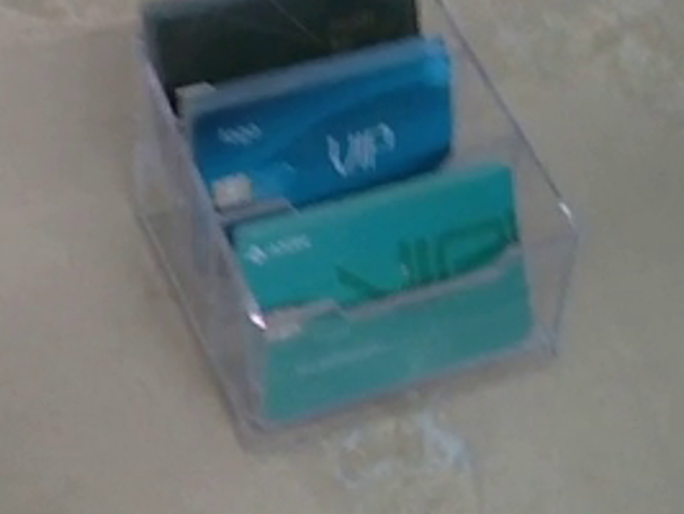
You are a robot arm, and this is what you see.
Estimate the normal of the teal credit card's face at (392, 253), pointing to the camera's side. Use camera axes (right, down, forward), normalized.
[0.47, 0.12, -0.87]
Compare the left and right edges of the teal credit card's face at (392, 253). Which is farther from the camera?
the right edge
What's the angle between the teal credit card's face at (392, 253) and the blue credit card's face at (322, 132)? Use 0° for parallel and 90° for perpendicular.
11°
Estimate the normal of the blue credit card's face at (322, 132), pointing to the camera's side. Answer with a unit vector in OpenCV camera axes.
[0.48, 0.31, -0.82]
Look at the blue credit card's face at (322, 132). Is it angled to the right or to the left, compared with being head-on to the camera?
to the right
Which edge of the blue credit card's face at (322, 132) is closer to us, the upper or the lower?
the upper edge
